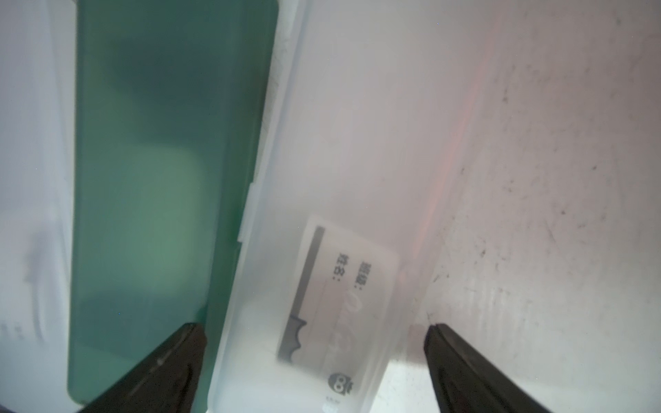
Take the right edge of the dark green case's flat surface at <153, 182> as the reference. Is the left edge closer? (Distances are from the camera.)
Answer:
No.
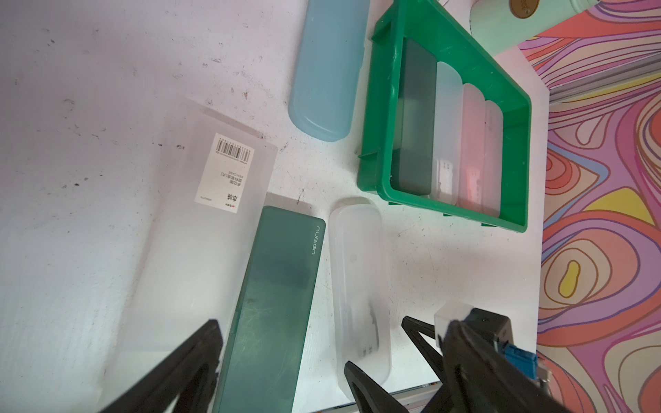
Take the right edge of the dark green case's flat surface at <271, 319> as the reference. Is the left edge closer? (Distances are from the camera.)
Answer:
Yes.
